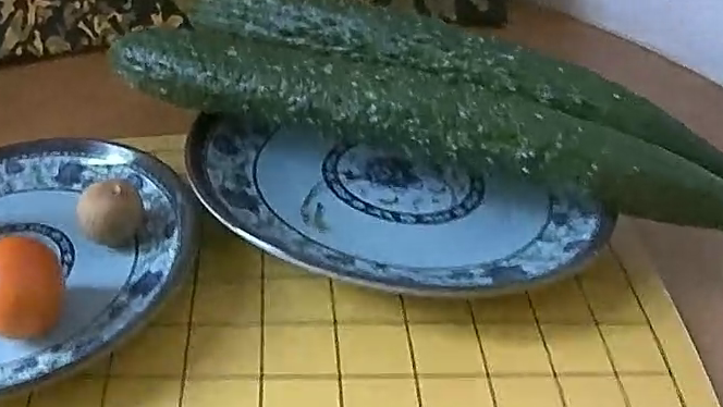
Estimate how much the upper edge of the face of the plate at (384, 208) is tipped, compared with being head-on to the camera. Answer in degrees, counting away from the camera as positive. 56
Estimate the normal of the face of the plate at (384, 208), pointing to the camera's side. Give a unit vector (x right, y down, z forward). [0.06, -0.83, -0.56]
